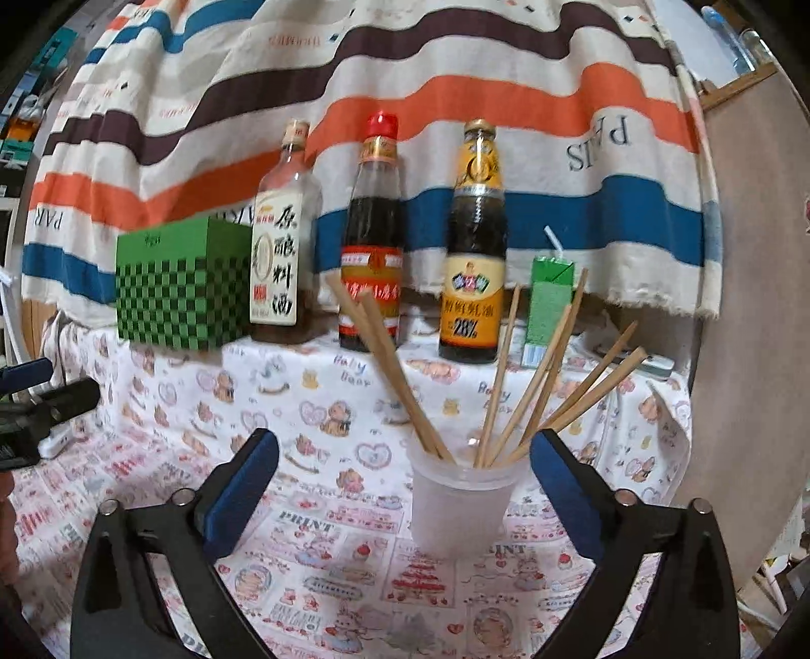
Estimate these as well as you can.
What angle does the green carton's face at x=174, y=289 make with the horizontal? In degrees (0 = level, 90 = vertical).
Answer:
86°
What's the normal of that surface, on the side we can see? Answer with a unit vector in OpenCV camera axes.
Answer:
(-0.06, 0.19, -0.98)
